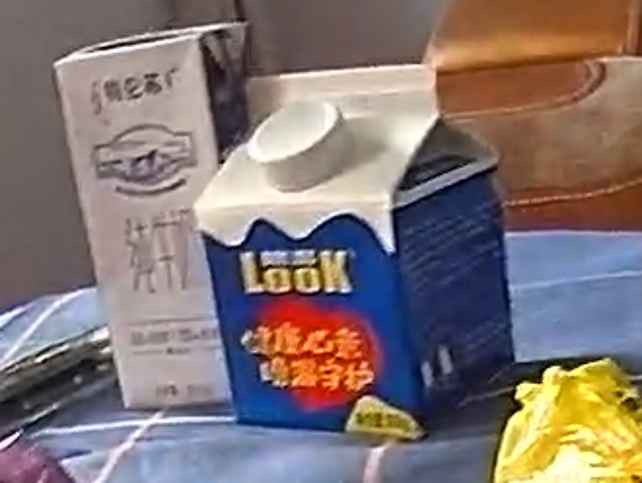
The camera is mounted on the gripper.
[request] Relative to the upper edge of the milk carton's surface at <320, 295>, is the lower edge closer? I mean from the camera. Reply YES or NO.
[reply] NO
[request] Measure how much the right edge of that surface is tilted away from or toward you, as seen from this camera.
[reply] 34° toward.
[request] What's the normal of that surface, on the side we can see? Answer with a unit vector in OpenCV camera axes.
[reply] [-0.53, 0.25, -0.81]
